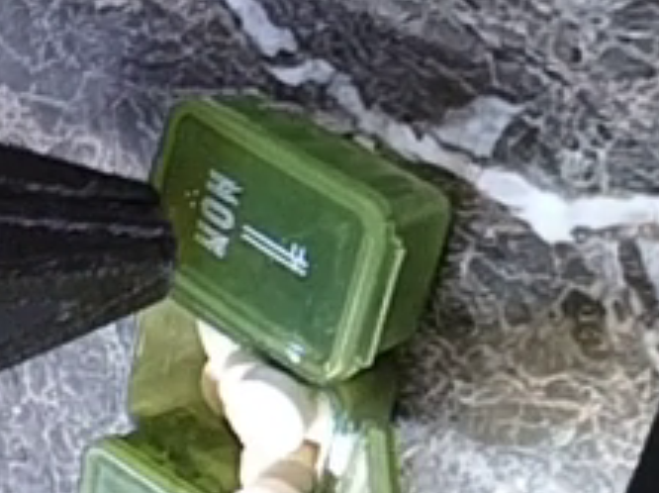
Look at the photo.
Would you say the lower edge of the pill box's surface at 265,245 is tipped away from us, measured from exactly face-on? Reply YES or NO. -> YES
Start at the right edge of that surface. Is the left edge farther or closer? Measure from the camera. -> Farther
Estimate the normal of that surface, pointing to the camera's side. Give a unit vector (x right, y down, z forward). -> (-0.56, 0.15, -0.82)
